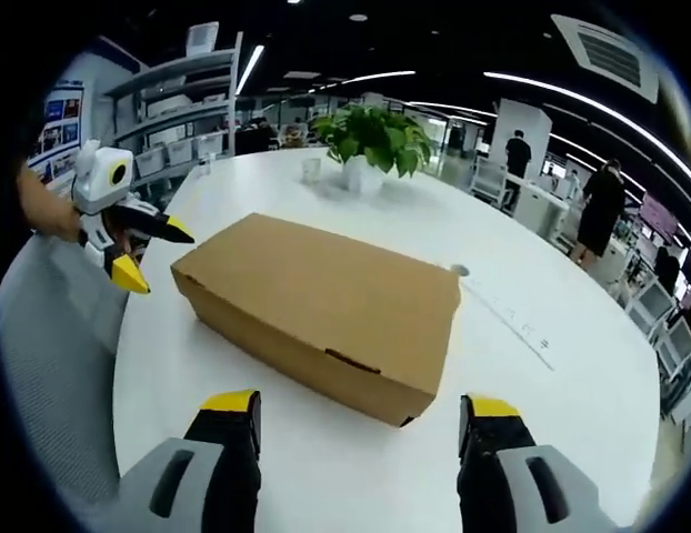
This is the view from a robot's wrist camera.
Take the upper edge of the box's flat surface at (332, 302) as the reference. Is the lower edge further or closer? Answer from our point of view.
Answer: Closer
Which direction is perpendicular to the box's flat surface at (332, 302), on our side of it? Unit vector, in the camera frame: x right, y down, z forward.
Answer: x=0.07, y=-0.81, z=-0.58
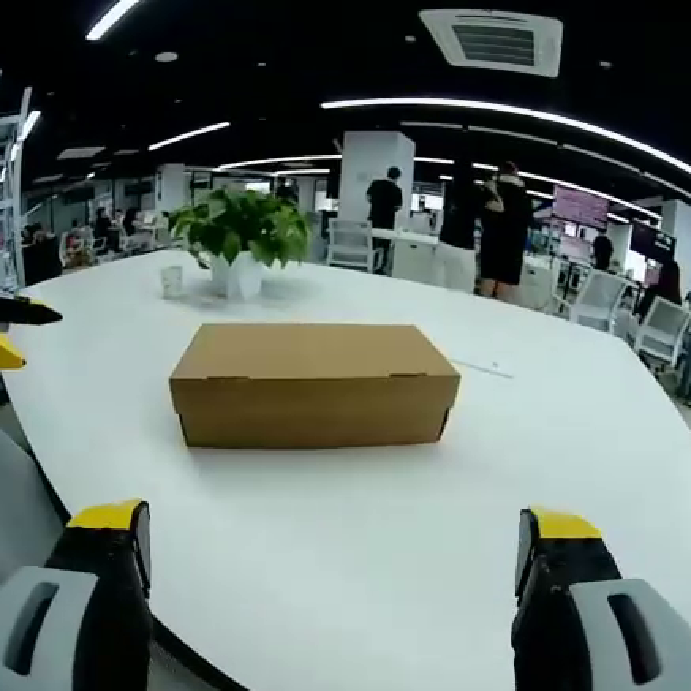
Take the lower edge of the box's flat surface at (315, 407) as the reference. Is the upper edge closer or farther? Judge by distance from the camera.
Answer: Closer
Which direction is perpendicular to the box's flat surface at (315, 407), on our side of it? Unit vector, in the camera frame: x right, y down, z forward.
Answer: x=0.16, y=0.43, z=-0.89
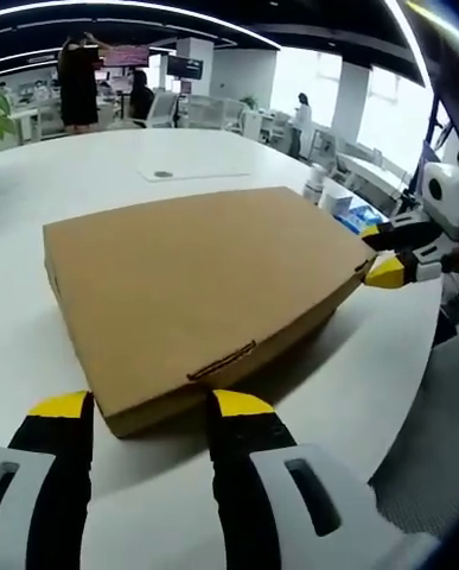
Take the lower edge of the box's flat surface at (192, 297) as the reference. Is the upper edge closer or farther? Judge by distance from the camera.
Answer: Farther
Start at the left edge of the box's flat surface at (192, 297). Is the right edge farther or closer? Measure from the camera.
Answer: Farther
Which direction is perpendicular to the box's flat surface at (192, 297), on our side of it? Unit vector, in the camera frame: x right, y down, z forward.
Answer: x=0.24, y=-0.71, z=-0.67
